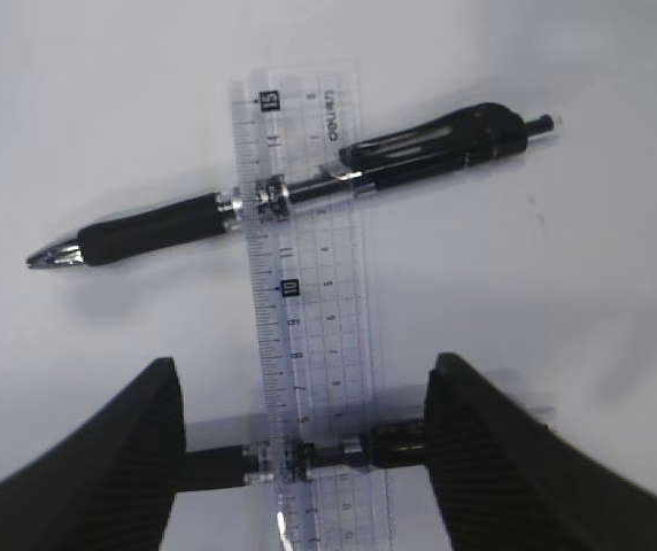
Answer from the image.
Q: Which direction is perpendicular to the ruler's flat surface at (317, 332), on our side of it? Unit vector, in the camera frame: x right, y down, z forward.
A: [0.11, 0.25, -0.96]
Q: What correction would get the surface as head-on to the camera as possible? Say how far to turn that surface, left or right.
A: Turn it 6° left
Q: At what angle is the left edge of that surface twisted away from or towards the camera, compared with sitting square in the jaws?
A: 3° towards
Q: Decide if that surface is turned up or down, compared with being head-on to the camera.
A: Down
